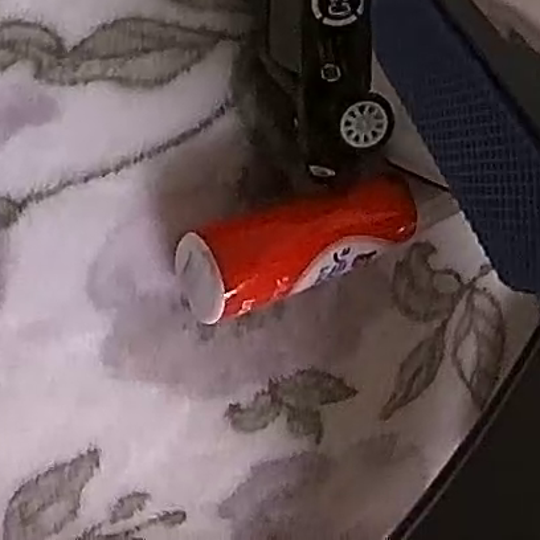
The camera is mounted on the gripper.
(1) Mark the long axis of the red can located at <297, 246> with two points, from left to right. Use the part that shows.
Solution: <179, 284> and <412, 199>
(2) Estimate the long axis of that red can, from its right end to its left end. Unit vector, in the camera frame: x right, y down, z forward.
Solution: [-0.88, 0.30, -0.37]
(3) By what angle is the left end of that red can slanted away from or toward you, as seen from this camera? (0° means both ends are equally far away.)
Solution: toward me by 24°
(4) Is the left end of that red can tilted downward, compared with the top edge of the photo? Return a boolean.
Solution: true
